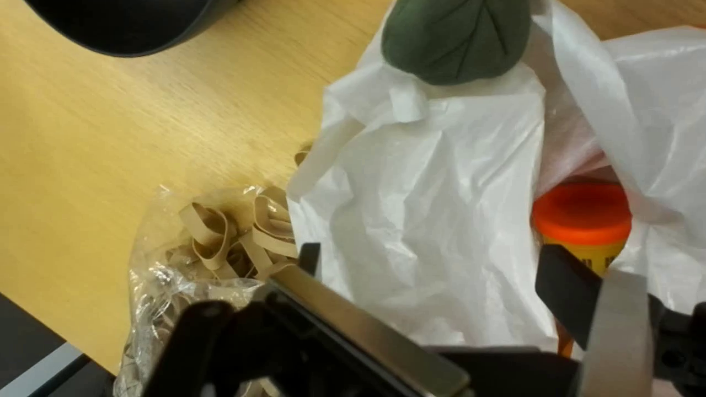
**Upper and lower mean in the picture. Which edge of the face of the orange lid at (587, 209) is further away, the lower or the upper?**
upper

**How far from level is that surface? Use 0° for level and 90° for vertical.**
79°

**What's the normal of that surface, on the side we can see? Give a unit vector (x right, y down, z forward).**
[-0.30, -0.83, -0.47]

